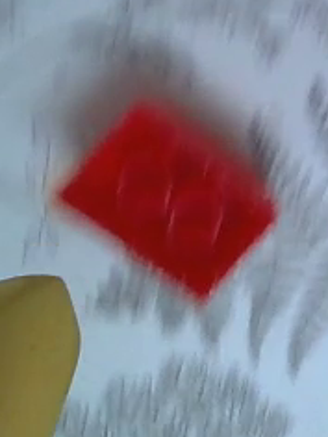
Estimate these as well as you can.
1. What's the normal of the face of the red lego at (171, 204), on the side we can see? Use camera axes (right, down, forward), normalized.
[-0.07, 0.36, -0.93]
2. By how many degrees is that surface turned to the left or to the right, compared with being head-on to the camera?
to the left by 4 degrees
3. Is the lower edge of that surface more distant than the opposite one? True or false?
true
